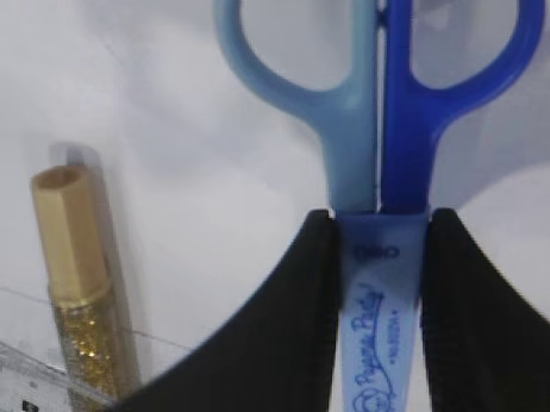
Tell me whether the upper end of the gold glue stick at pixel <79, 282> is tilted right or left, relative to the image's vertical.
Left

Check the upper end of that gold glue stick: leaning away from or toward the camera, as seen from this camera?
Toward the camera

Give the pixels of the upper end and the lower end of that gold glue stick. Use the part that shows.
<55, 167> and <104, 403>

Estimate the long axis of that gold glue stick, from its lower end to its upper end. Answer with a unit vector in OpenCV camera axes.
(-0.04, -0.82, -0.57)

